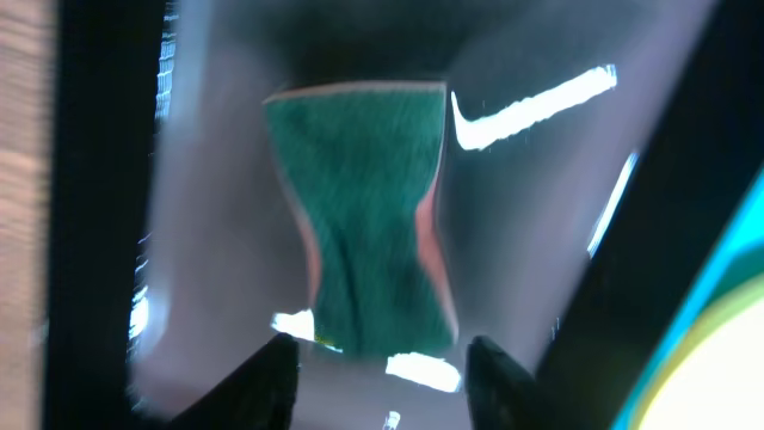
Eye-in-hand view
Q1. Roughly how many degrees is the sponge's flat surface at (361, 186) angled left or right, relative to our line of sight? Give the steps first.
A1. Normal (right, down, forward): x=-0.09, y=0.32, z=-0.94
Result: 8 degrees left

